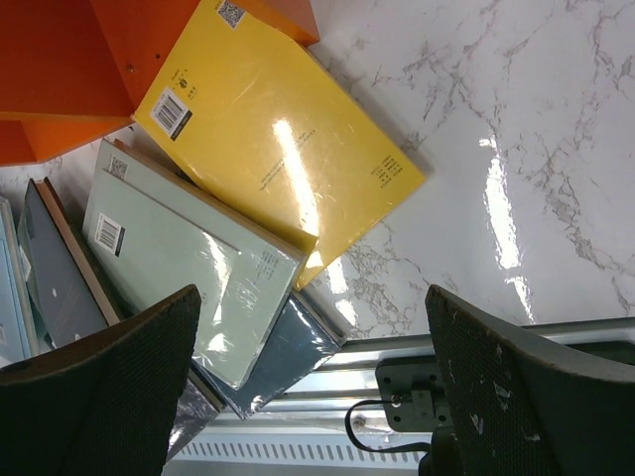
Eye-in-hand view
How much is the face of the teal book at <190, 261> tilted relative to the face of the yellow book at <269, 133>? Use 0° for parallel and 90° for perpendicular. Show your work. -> Normal (right, down, forward): x=-0.34, y=0.22, z=-0.91
Other normal: x=-0.29, y=0.30, z=-0.91
Result: 6 degrees.
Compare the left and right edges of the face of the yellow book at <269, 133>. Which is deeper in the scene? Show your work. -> Normal (right, down, forward): x=-0.29, y=0.30, z=-0.91
Result: Left.
